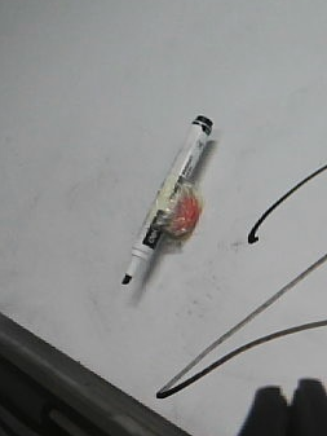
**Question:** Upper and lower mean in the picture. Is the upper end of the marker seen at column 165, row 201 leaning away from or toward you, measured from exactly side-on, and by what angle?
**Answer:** 14° away

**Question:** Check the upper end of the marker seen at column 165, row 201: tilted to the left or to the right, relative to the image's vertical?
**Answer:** right

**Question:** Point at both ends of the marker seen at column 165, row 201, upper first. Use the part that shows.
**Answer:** column 206, row 117 and column 124, row 284

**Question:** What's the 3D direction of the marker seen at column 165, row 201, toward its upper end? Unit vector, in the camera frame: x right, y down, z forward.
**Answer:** x=0.43, y=-0.88, z=0.21

